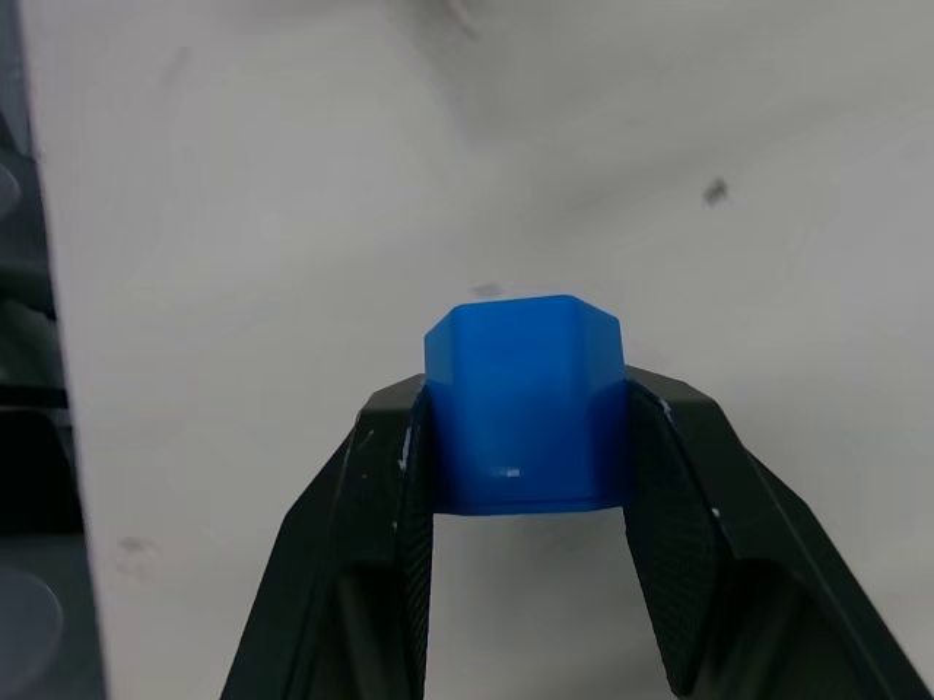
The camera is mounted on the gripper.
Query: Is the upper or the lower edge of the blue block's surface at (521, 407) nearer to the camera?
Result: Lower
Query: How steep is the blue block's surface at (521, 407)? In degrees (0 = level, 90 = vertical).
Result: 8°
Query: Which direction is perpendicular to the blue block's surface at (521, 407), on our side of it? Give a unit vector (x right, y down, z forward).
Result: (-0.18, -0.27, -0.95)
